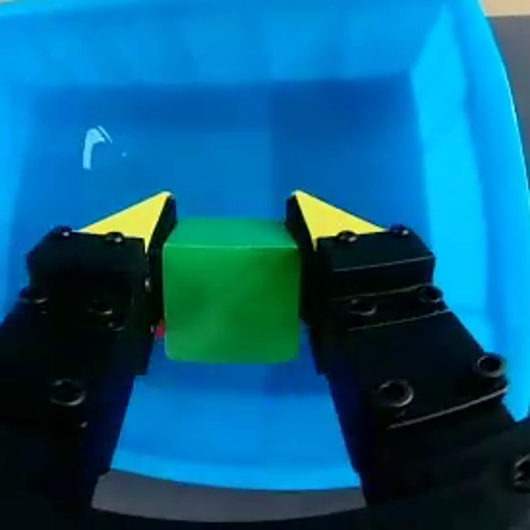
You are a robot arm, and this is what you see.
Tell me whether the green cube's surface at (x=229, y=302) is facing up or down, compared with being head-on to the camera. Down
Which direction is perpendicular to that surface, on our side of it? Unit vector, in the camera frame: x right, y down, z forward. x=0.03, y=0.16, z=-0.99
